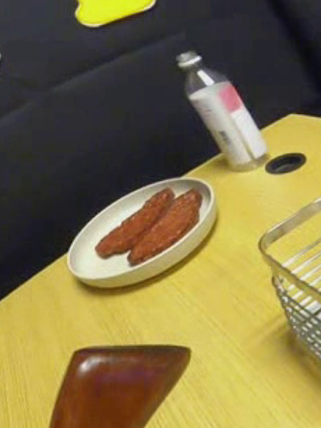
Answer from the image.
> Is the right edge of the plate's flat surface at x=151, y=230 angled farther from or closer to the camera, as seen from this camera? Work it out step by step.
Normal (right, down, forward): (-0.53, -0.73, -0.44)
Result: closer
